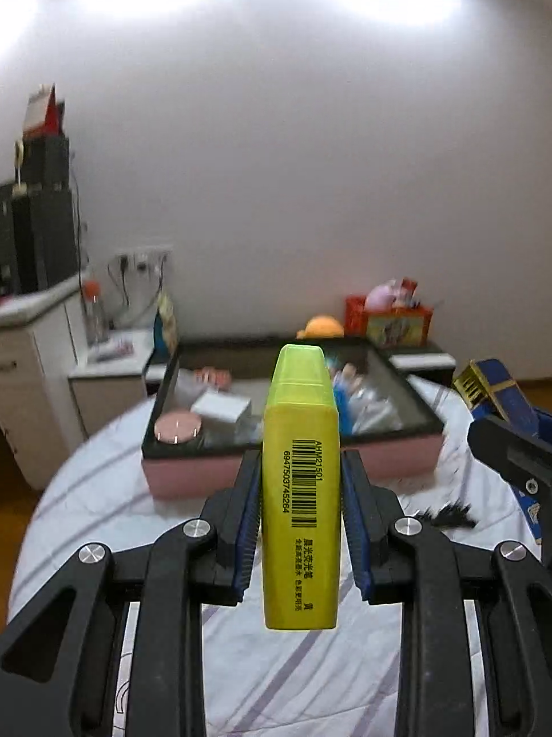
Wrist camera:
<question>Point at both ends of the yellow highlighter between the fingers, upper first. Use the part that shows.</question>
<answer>298,344 and 303,631</answer>
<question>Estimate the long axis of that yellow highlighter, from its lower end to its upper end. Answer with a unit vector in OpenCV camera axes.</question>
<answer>[0.02, -0.86, 0.51]</answer>
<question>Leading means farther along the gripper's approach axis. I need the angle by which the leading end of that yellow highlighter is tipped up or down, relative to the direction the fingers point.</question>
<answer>Up by 44 degrees.</answer>
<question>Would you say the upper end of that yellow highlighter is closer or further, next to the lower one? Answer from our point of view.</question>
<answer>Further.</answer>
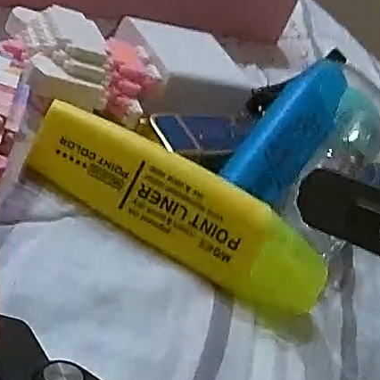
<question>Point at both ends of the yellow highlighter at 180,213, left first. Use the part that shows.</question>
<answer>40,126 and 313,306</answer>
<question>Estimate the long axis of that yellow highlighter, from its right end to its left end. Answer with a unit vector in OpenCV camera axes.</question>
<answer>[-0.84, -0.50, -0.22]</answer>
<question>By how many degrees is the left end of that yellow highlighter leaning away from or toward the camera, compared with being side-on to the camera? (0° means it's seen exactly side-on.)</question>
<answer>Toward the camera by 14 degrees.</answer>
